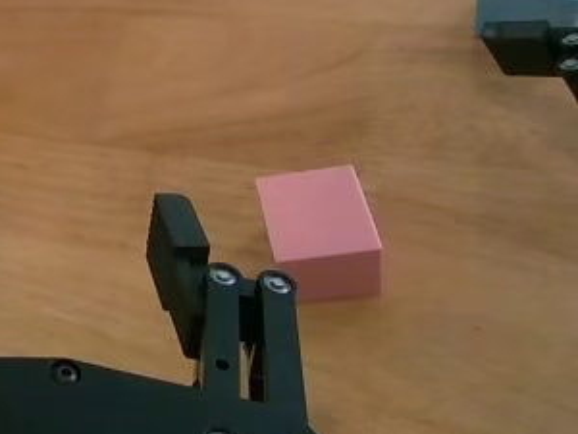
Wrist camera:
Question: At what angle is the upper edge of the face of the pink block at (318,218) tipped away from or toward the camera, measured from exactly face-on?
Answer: away from the camera by 29 deg

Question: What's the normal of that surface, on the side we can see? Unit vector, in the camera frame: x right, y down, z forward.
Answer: [-0.07, -0.49, -0.87]

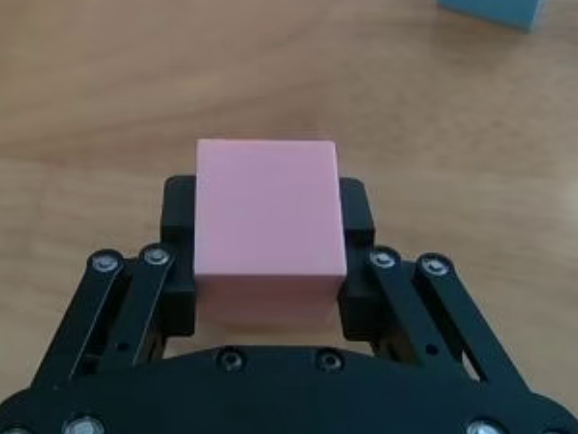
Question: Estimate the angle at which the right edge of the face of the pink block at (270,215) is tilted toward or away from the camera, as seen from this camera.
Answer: away from the camera by 1 deg

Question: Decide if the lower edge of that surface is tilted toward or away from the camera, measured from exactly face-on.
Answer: toward the camera

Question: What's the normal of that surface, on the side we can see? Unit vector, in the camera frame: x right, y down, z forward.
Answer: [0.03, -0.55, -0.83]

